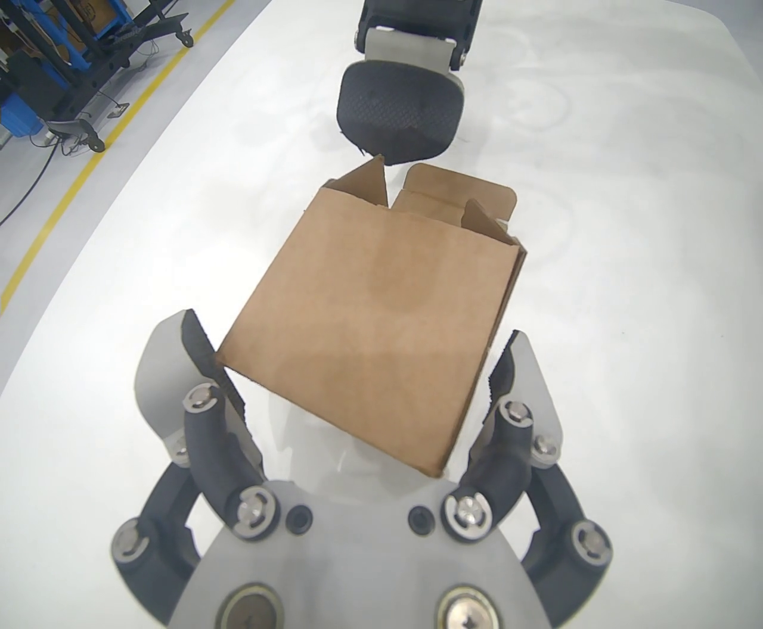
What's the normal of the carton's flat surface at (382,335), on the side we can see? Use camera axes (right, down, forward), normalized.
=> (0.00, -0.24, -0.97)
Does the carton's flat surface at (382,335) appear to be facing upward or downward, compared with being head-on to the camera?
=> up
